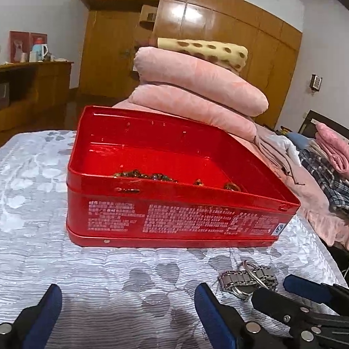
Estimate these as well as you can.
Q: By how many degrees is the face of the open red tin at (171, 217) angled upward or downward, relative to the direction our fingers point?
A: down by 30°
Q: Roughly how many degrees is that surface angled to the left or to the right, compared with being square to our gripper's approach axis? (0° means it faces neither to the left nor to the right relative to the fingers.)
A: right by 8°
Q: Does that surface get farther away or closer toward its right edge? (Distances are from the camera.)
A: farther away
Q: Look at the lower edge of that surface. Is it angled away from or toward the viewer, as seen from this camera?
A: away
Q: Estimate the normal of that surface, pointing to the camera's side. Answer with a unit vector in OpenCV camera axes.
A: [0.29, 0.50, -0.82]
